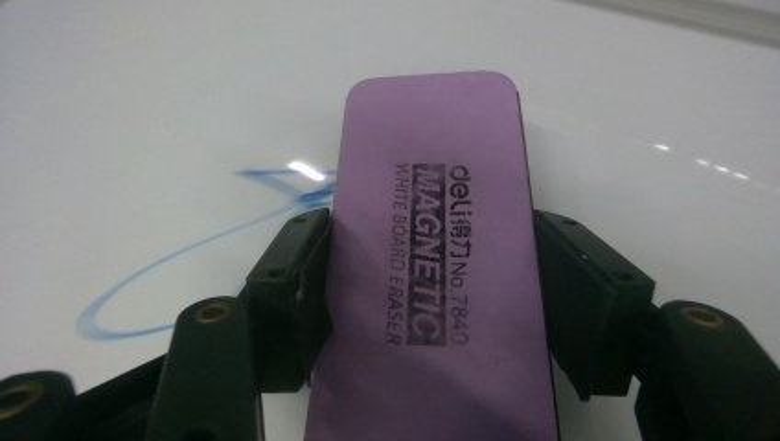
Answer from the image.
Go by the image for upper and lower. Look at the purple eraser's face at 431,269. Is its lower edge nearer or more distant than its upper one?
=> nearer
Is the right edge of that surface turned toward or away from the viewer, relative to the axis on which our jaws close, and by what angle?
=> 8 deg toward
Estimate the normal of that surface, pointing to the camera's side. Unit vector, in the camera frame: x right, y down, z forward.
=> [-0.13, -0.35, -0.93]
